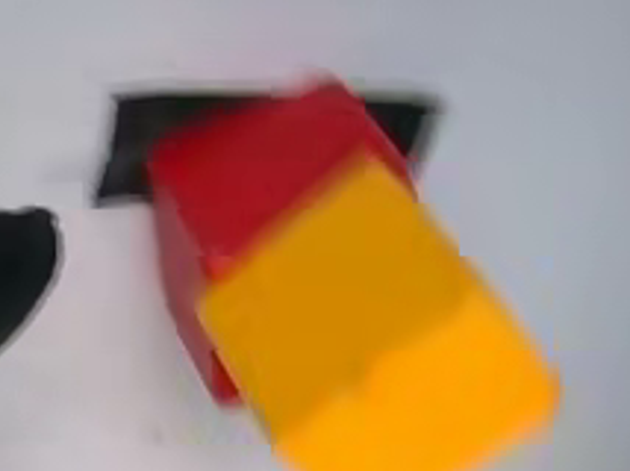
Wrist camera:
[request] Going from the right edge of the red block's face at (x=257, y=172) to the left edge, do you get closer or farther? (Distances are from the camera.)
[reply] farther
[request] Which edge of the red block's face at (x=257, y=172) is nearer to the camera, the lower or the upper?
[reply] lower
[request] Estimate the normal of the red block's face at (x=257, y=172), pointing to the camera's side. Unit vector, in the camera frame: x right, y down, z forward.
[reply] (-0.11, -0.77, -0.62)
